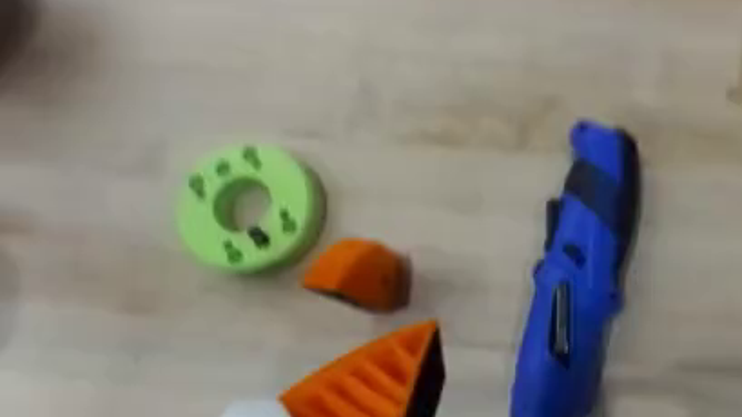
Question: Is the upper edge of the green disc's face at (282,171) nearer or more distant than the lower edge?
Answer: more distant

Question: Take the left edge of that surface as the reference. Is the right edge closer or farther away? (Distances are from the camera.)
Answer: closer

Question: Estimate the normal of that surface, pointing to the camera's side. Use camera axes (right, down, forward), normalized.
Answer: x=-0.32, y=-0.30, z=-0.90

